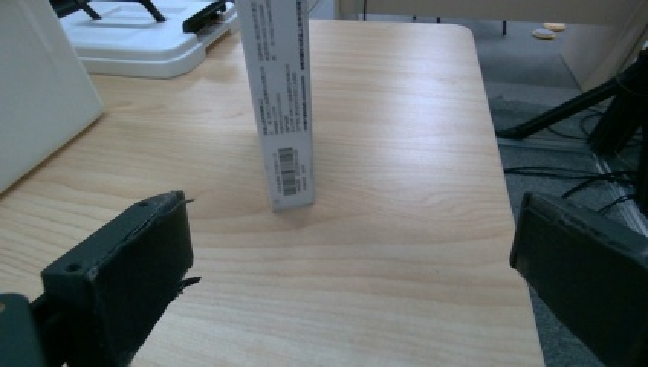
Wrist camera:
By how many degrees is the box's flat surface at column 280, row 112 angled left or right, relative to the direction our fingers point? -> right by 12 degrees
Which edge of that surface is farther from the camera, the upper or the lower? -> lower
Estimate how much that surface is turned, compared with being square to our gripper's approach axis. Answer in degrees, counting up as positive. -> -25
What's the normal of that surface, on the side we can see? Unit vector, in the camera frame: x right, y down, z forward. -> [0.18, 0.67, -0.72]
